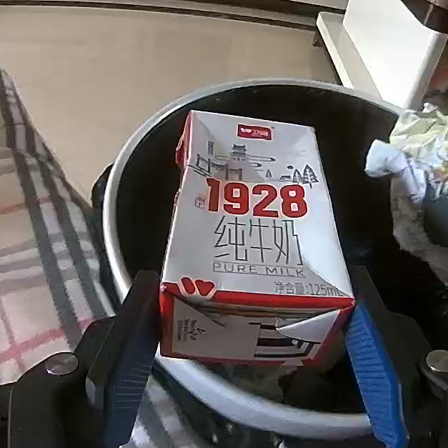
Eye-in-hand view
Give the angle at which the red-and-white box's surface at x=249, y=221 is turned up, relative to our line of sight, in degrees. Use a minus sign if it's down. 44
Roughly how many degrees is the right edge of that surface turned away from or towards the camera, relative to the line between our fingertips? away by 6°
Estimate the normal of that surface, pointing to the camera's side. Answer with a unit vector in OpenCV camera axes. x=0.07, y=-0.69, z=-0.72
